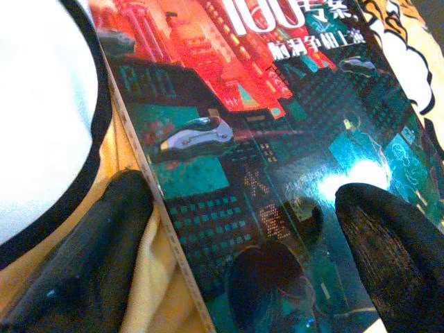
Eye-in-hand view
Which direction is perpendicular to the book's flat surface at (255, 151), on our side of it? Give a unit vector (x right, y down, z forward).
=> (0.37, -0.27, -0.89)
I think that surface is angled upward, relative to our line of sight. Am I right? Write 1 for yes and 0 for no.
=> 1
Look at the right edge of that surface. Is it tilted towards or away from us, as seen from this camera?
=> Away.
